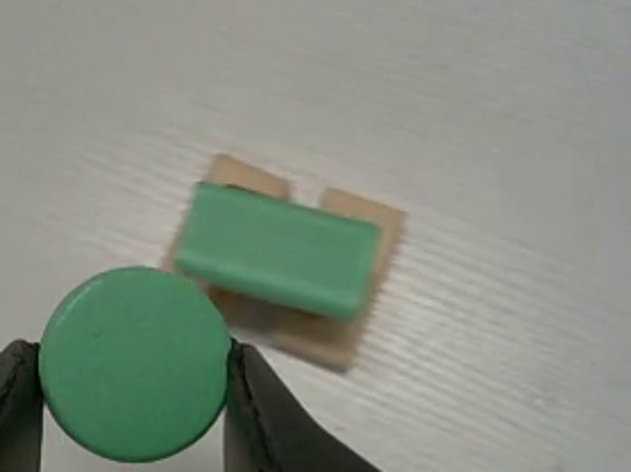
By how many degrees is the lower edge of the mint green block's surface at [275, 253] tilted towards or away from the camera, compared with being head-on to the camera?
12° towards the camera.
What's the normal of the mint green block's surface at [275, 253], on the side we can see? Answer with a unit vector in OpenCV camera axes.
(0.00, -0.23, -0.97)
